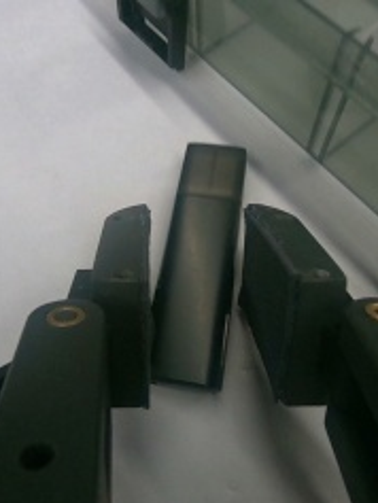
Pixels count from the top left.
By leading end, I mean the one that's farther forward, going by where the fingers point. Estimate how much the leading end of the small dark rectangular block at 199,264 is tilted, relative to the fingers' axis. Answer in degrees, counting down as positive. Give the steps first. Ends: upper 216,144; lower 182,385
Axis, lower to upper (right, down, forward): x=0.14, y=-0.91, z=0.38
Fingers: x=-0.05, y=-0.30, z=0.95
Result: -50
